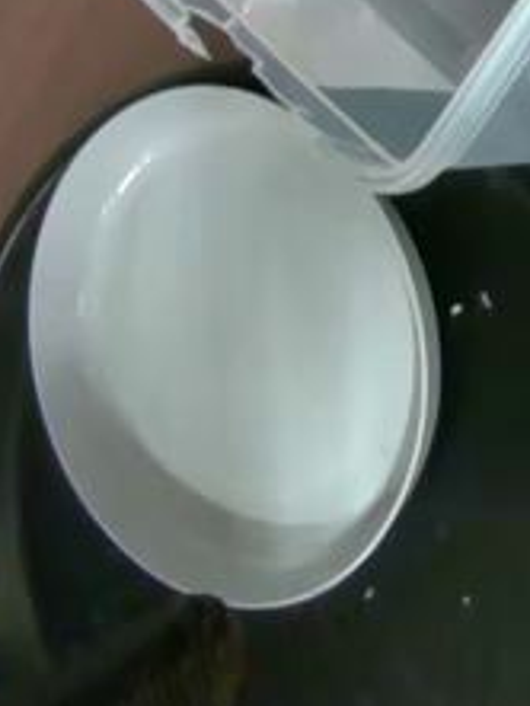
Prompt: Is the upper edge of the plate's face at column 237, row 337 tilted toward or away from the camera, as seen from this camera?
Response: toward

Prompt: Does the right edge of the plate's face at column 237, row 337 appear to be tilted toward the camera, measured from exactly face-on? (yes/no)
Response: yes

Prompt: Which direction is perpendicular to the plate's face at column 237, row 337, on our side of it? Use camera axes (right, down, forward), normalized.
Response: [-0.69, 0.17, -0.71]

